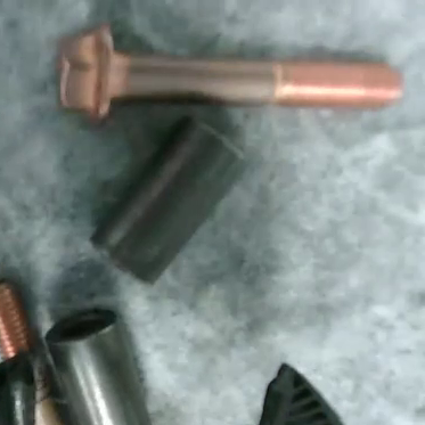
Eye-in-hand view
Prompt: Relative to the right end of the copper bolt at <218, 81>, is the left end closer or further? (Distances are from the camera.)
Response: Closer

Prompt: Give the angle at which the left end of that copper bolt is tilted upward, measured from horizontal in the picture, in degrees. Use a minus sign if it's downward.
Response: 3

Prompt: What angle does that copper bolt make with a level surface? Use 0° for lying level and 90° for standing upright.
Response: 5 degrees

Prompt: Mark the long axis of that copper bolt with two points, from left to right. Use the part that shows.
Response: <58, 74> and <402, 90>

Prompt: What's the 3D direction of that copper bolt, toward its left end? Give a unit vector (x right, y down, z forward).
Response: [-0.92, -0.03, -0.38]

